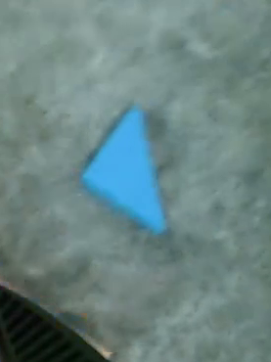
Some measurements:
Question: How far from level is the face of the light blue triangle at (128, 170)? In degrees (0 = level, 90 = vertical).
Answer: 10°.

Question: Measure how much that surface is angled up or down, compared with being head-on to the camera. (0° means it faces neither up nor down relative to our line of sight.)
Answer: 17° up.

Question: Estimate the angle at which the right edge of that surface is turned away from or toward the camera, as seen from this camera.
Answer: 7° away.

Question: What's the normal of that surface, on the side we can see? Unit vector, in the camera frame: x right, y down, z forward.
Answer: (0.14, -0.26, -0.96)

